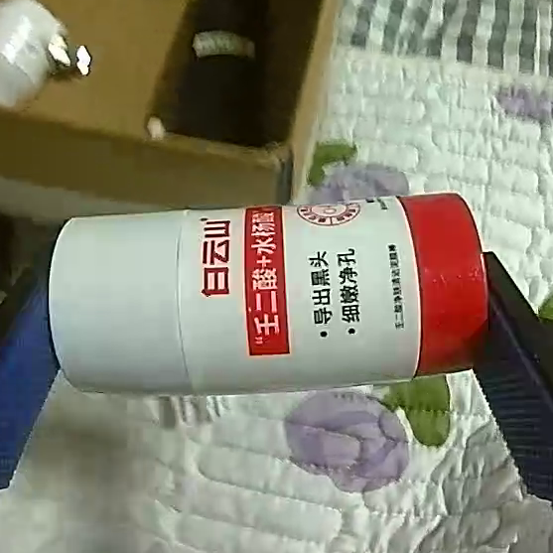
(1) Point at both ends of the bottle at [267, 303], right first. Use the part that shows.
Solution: [486, 287] and [48, 300]
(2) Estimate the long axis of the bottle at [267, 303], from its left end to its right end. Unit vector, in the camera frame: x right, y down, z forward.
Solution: (1.00, -0.03, -0.03)
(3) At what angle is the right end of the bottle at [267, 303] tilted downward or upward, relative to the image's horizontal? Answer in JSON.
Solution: {"direction": "up", "degrees": 2}
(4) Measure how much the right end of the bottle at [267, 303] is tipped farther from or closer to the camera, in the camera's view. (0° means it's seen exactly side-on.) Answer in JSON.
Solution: {"direction": "closer", "degrees": 3}
